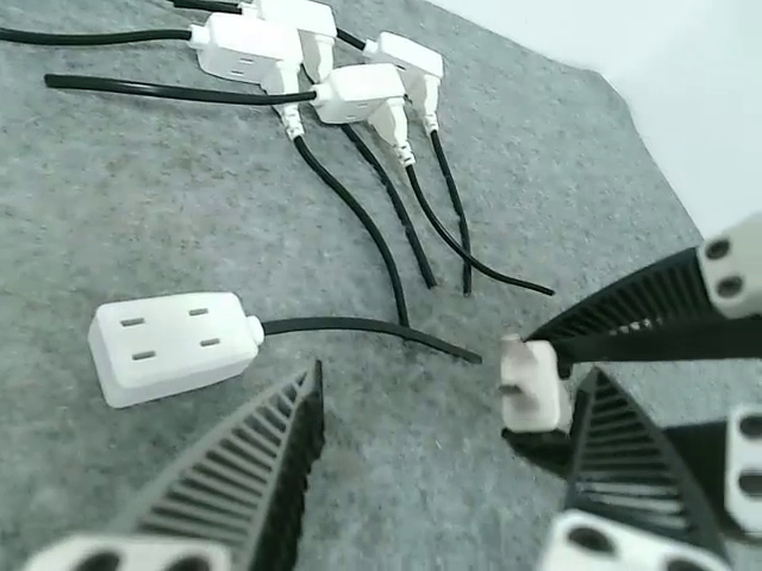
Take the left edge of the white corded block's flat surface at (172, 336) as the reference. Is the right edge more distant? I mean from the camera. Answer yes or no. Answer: yes
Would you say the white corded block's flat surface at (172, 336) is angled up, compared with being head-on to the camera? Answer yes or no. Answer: yes
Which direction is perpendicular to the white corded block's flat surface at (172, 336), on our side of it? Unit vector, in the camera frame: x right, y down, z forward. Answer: x=0.53, y=-0.49, z=-0.69
